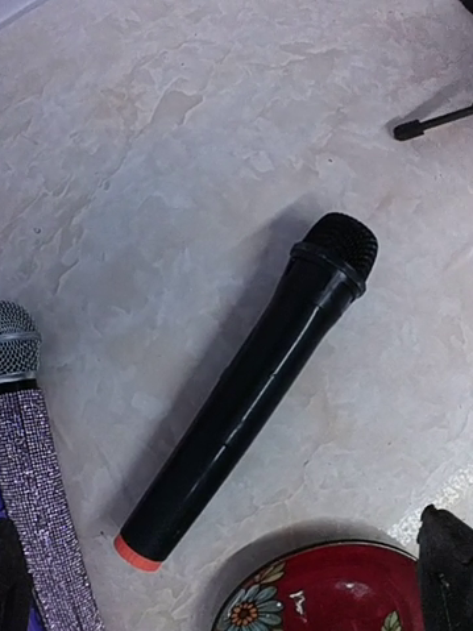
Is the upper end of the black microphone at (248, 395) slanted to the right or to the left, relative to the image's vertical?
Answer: To the right
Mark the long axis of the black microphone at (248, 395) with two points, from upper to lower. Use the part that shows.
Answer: (357, 221) and (130, 563)
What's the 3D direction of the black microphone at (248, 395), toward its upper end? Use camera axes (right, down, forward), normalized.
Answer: x=0.54, y=-0.84, z=0.05
